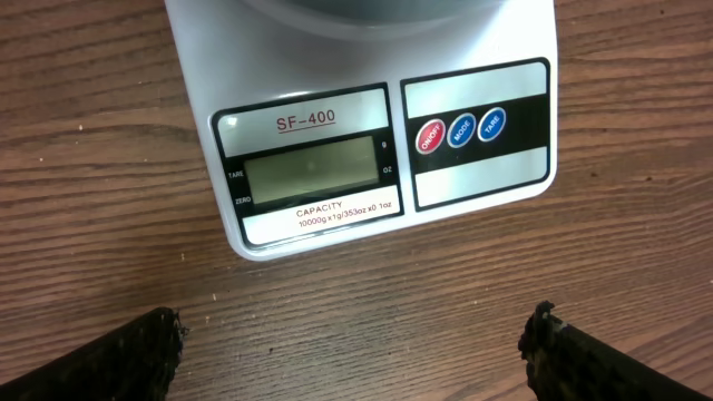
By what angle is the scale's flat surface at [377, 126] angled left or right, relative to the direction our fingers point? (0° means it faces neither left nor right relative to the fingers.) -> right by 13°
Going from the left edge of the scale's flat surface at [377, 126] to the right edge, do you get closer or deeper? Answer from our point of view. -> deeper
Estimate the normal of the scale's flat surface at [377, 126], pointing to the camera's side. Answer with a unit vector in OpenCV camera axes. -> [0.21, 0.24, -0.95]
